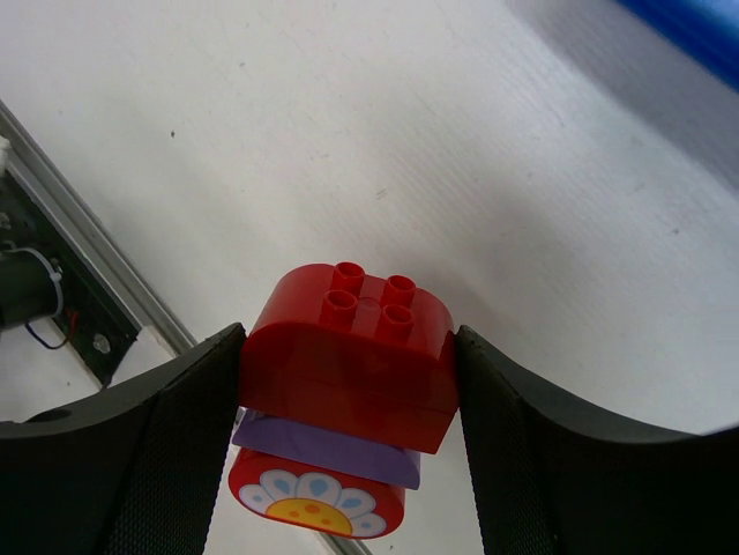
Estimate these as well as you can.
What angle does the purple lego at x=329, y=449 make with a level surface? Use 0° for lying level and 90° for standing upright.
24°.
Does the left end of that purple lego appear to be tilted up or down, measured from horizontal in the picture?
Up.
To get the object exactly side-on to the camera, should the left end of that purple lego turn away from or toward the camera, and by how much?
Turn it 4° away from the camera.
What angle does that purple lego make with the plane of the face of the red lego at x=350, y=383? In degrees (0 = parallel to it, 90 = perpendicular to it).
0°.
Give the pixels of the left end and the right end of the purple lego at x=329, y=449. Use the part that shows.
x=236, y=426 and x=421, y=473
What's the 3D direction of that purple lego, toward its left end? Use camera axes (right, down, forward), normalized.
x=-0.96, y=-0.27, z=-0.05
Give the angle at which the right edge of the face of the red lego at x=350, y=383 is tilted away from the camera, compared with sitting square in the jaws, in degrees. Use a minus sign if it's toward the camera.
-5
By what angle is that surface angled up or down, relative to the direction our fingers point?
21° up.
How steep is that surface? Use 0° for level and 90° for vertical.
24°.
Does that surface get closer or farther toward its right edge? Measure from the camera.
Closer.
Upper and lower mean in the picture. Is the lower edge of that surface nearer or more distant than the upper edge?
More distant.
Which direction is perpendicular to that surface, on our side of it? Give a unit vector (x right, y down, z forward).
x=-0.09, y=0.48, z=-0.87
